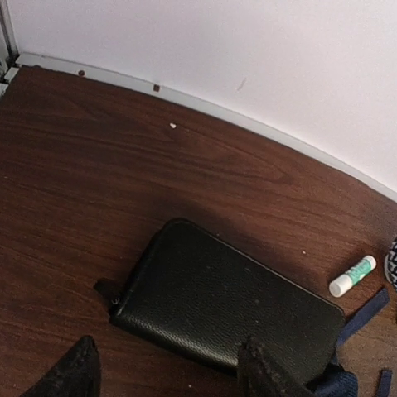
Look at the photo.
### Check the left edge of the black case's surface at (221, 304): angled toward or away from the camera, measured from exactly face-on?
toward the camera

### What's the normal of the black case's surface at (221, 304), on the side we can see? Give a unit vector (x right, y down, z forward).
x=0.29, y=-0.28, z=-0.92

